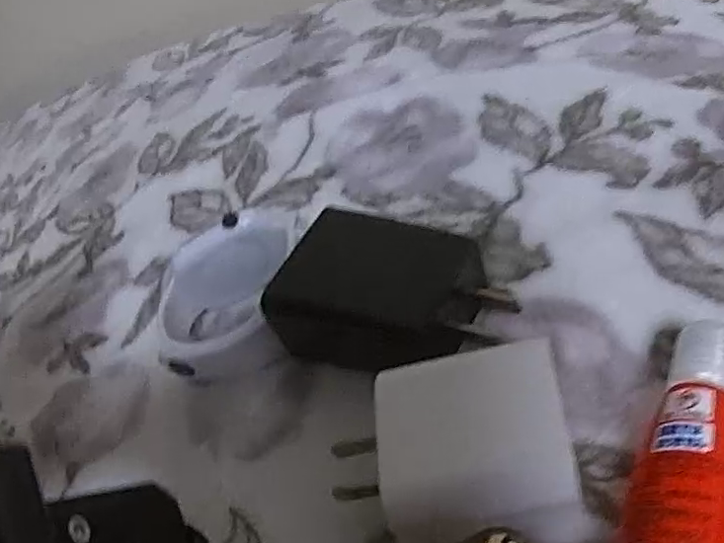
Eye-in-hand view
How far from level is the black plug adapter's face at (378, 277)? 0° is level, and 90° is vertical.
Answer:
7 degrees
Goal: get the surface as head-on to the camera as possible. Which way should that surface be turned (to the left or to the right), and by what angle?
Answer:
turn it 16 degrees to the right
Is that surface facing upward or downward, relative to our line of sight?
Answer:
upward
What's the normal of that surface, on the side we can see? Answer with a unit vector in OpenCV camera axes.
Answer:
[-0.24, -0.64, -0.73]
